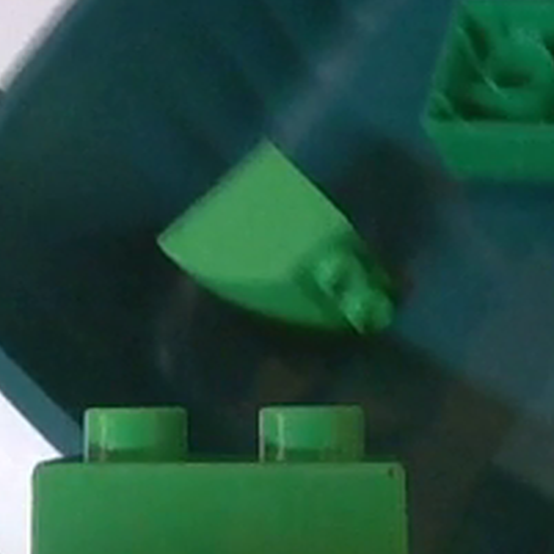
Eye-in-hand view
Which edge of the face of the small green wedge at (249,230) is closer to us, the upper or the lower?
the lower edge
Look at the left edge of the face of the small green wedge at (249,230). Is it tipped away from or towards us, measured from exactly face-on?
away from us
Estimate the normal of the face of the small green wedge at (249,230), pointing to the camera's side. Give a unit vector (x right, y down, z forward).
x=-0.39, y=-0.41, z=-0.83
